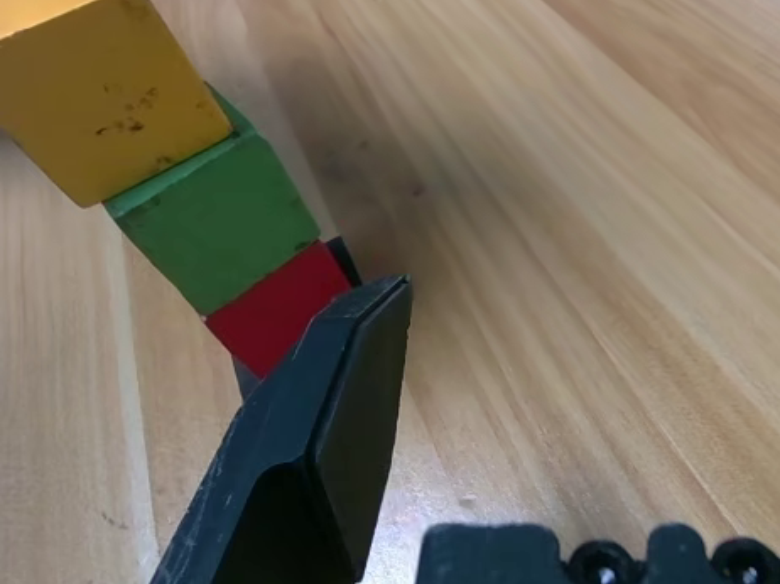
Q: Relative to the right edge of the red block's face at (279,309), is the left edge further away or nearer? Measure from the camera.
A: Nearer.
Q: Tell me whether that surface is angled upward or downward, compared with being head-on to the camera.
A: Down.
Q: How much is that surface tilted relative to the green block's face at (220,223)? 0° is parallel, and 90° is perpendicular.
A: 4 degrees.
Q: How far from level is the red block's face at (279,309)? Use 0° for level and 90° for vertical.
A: 89 degrees.
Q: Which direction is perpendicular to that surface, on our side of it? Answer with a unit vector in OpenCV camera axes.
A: (0.50, 0.57, -0.65)
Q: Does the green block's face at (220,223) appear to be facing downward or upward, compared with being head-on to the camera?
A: Down.
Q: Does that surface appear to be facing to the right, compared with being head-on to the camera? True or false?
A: True.
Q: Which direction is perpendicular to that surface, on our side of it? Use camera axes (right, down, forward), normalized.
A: (0.52, 0.51, -0.69)
